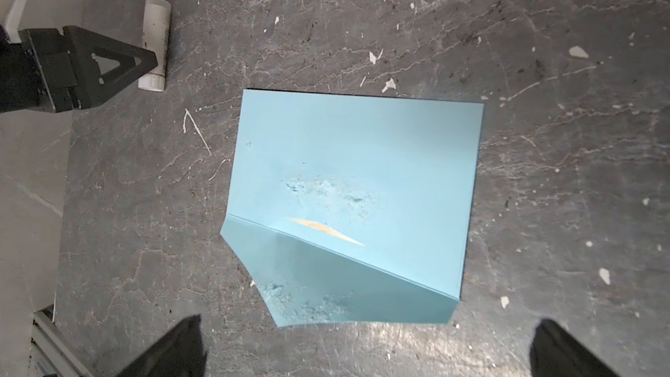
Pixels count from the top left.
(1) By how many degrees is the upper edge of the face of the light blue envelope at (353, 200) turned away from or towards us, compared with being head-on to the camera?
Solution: 3 degrees towards us.
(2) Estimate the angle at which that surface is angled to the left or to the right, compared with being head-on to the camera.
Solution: 33 degrees to the left.
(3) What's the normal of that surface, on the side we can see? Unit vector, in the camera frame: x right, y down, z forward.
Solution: x=-0.59, y=0.02, z=-0.81
